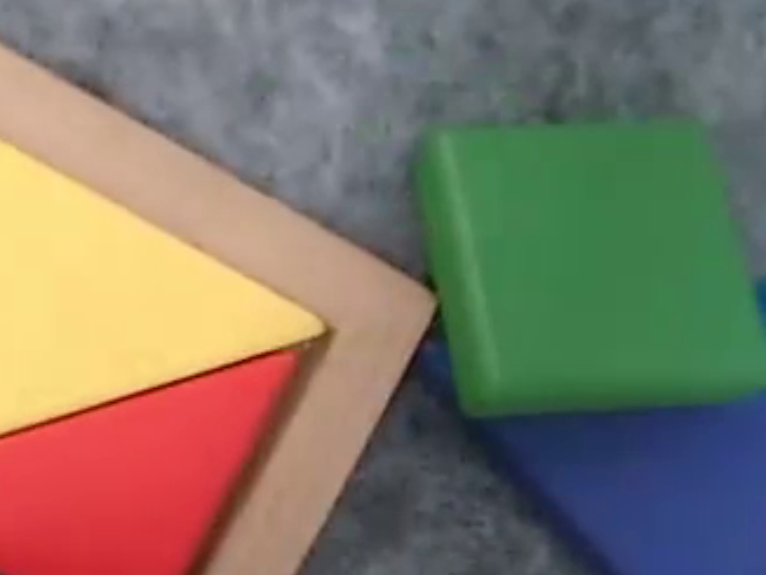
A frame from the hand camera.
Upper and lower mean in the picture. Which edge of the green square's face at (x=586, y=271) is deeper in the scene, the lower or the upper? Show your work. Normal (right, down, forward): (0.35, -0.35, -0.87)
Result: Upper.
